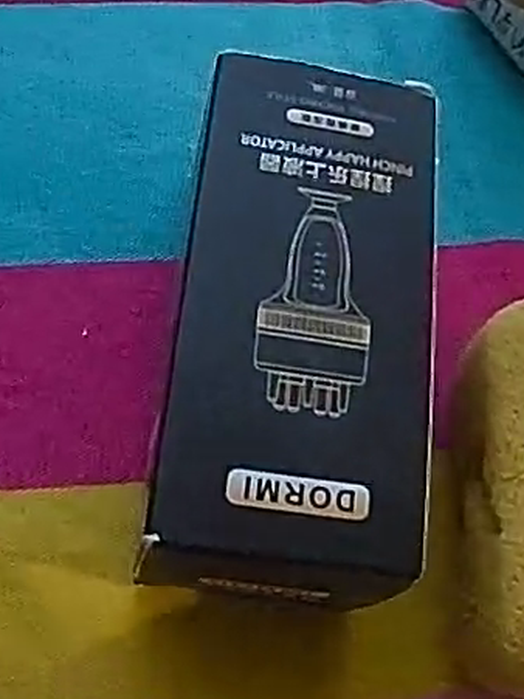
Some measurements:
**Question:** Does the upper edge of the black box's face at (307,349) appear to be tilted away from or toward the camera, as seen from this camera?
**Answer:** away from the camera

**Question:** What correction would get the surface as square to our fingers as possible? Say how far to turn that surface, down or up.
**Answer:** turn it 42 degrees down

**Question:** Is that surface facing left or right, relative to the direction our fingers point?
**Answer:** right

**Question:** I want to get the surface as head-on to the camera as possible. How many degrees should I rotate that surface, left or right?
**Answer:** turn it 14 degrees left

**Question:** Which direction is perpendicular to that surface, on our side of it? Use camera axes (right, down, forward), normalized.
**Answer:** [0.19, -0.34, -0.92]

